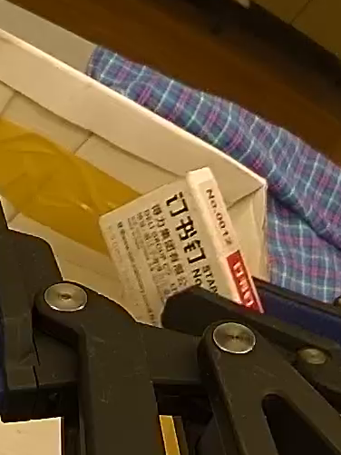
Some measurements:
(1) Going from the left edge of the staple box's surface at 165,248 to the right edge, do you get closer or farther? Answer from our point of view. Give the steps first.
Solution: Normal (right, down, forward): x=-0.46, y=0.22, z=-0.86
Result: closer
